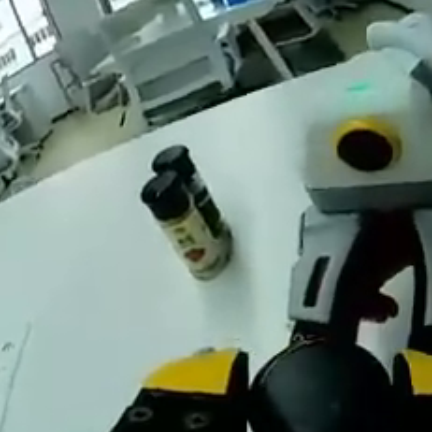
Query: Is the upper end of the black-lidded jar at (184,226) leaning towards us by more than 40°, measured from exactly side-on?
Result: No
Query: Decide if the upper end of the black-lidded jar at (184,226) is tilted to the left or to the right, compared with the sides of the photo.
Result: Left
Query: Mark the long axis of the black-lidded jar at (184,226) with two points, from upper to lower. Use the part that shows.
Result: (153,177) and (216,275)
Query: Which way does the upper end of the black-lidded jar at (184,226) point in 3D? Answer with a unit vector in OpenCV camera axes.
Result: x=-0.43, y=-0.74, z=-0.52
